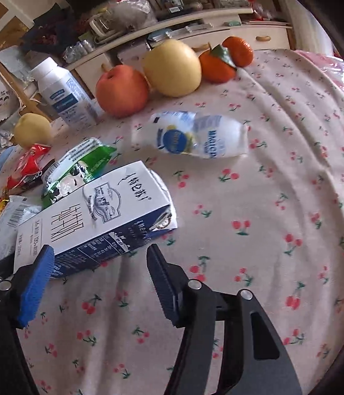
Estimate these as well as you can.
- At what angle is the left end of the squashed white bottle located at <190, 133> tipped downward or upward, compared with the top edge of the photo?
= Upward by 5°
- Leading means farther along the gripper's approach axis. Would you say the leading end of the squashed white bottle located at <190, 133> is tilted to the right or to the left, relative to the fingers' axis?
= To the left
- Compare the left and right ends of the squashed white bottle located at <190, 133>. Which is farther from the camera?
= The left end
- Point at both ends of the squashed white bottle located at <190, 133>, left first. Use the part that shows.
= <130, 131> and <248, 141>
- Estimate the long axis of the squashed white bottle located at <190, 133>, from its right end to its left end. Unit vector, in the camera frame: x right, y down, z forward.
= x=-0.93, y=-0.19, z=0.30
